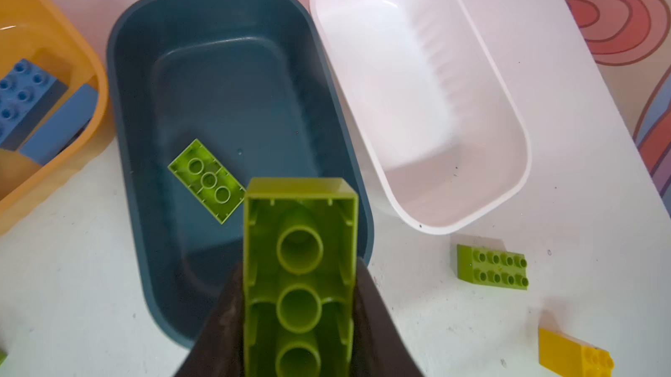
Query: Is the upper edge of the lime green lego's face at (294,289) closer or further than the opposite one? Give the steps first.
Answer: Normal (right, down, forward): (0.19, 0.20, -0.96)
Result: closer
